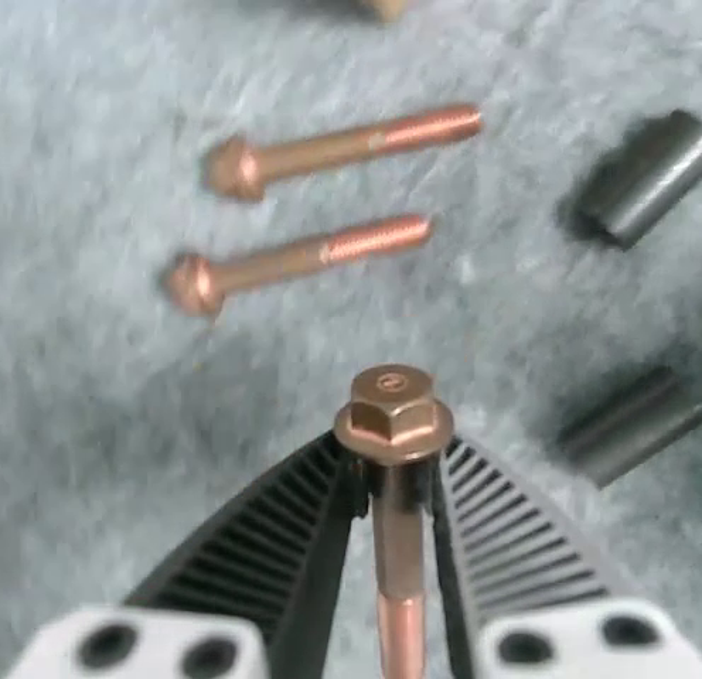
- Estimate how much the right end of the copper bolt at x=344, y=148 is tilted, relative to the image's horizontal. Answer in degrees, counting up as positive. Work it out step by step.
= Ends: right x=480, y=118; left x=207, y=177
Result: 12
